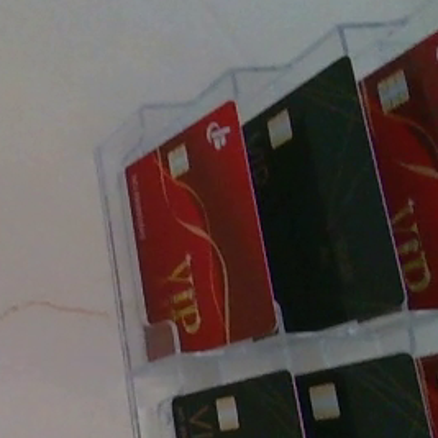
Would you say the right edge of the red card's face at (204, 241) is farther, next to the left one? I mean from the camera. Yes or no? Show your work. Normal (right, down, forward): [-0.61, -0.20, -0.77]
Result: No.
